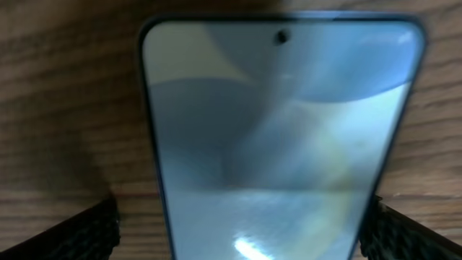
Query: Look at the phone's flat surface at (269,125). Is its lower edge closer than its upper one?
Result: nope
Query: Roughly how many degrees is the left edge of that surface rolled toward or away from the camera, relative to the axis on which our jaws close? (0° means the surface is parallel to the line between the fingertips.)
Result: 0 deg
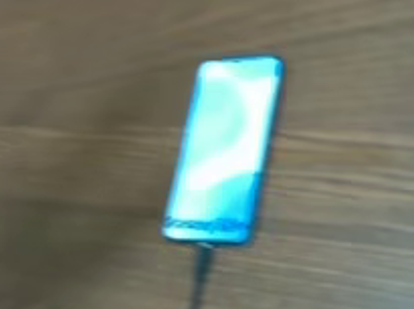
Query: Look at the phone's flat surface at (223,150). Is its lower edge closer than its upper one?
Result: yep
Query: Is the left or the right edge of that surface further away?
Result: the left edge
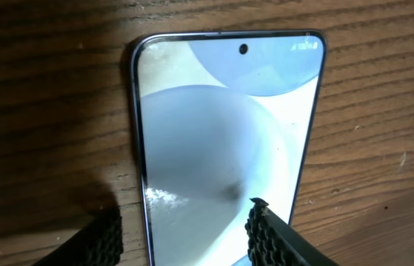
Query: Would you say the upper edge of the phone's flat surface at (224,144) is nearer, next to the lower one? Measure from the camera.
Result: yep
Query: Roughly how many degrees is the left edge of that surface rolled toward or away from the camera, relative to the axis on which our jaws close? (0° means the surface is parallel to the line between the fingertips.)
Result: toward the camera by 18 deg
